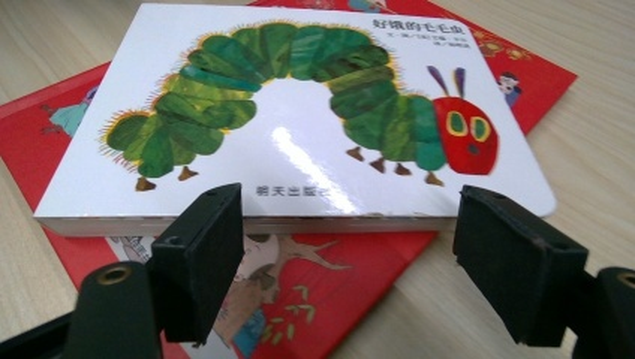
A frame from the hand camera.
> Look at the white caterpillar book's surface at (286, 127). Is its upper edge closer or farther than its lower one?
farther
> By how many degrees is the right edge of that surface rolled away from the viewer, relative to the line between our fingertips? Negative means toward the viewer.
4
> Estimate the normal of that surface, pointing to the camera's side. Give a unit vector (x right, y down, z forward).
x=0.08, y=-0.55, z=-0.83
